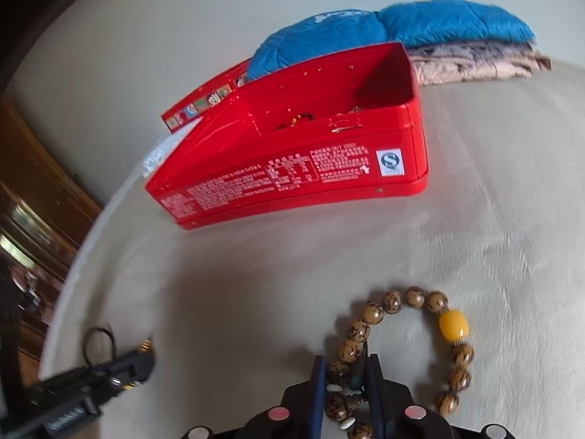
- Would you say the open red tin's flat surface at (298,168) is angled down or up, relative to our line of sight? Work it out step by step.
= Normal (right, down, forward): (-0.24, 0.73, -0.63)
Result: Down.
